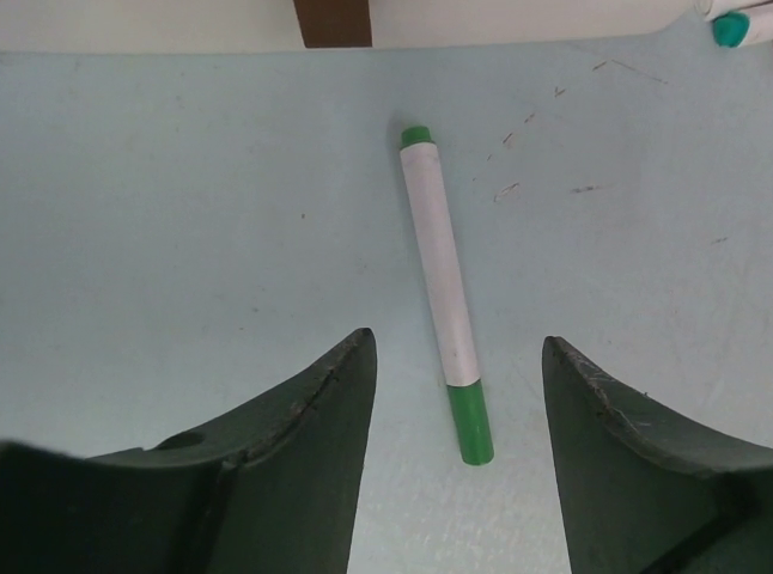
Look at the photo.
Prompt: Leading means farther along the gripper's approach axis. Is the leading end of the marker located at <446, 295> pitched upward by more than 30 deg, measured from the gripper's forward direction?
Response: Yes

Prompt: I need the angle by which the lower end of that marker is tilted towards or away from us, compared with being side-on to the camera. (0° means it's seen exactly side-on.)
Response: Away by 3 deg

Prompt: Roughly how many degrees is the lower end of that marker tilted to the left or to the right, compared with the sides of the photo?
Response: Right by 11 deg

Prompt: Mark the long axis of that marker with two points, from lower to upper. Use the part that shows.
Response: <480, 465> and <412, 127>

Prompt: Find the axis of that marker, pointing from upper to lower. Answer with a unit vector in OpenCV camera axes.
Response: (0.20, 0.98, 0.01)

